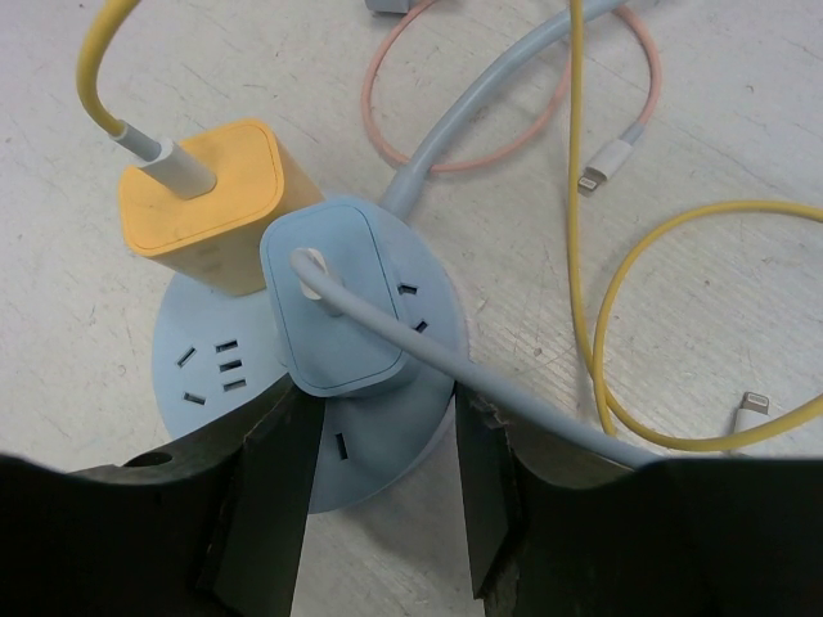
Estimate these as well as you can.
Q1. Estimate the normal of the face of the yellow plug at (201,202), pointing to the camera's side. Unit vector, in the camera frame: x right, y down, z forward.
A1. [-0.13, -0.20, -0.97]

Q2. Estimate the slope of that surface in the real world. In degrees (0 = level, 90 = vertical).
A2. 4 degrees

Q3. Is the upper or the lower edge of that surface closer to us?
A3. The lower edge

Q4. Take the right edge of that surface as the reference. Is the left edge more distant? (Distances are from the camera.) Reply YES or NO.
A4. YES

